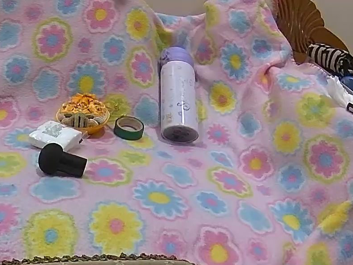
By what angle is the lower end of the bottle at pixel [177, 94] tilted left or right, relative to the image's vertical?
Right by 3 degrees.
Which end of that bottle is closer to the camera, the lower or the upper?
The lower end.
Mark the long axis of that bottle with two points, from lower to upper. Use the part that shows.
[179, 142] and [173, 46]
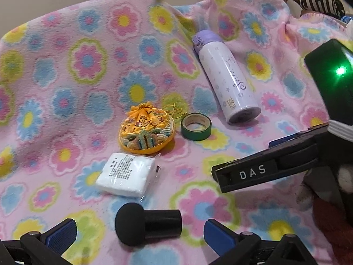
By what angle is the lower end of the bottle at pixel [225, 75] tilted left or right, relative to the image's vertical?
Right by 27 degrees.
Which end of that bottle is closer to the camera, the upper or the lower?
The lower end.
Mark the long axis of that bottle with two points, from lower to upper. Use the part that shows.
[246, 122] and [200, 30]
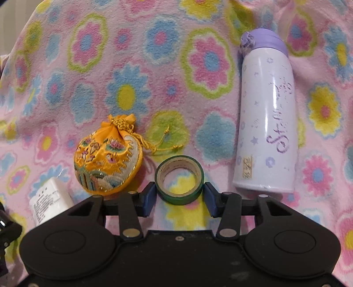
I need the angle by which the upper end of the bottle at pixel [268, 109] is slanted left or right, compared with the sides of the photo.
0 degrees.
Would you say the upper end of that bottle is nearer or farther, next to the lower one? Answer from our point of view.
Farther.
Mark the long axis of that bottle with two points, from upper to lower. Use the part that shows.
[260, 28] and [261, 190]
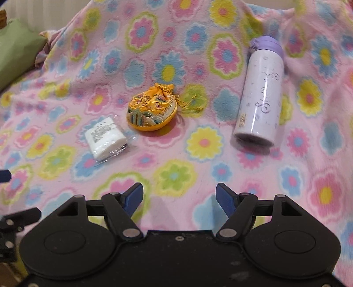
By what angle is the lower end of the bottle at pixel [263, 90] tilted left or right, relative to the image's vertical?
Left by 9 degrees.
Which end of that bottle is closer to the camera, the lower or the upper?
The lower end.
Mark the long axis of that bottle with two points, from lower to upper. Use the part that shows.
[252, 144] and [268, 36]
